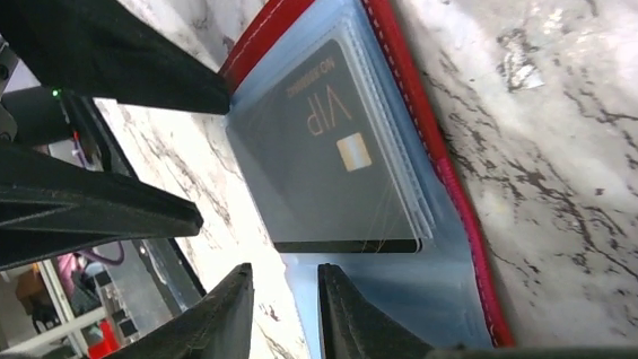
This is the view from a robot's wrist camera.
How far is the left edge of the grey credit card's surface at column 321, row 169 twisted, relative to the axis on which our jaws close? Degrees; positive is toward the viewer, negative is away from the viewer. -52
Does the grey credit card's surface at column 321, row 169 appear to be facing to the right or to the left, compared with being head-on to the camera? left
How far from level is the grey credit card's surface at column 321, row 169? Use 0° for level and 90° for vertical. 1 deg
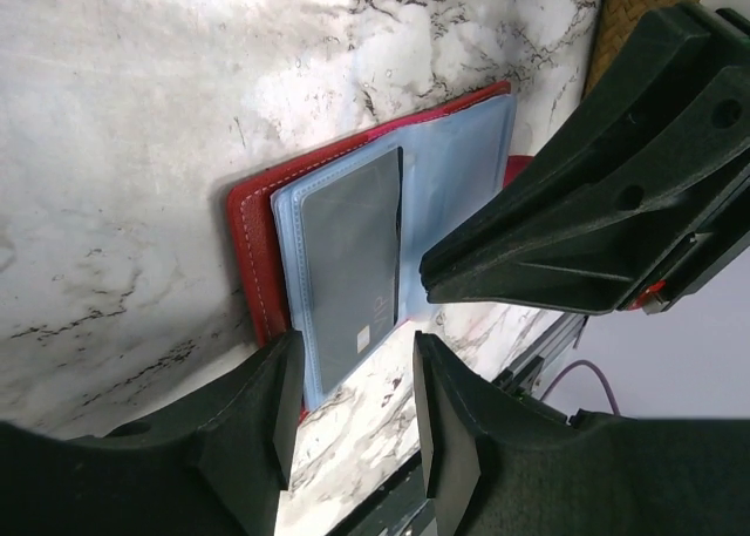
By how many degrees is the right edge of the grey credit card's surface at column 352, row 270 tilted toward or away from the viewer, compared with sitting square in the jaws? 53 deg away
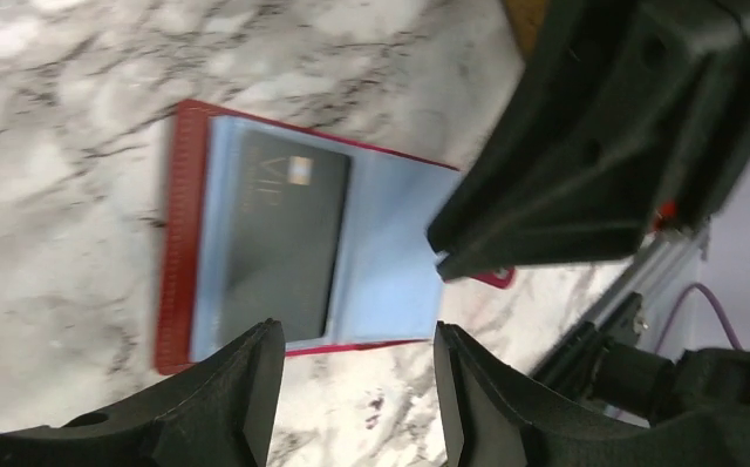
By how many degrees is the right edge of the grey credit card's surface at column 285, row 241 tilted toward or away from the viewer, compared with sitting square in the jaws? 41 deg away
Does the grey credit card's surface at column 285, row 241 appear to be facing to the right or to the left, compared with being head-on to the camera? right
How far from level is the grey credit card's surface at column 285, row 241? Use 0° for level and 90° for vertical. 2 deg
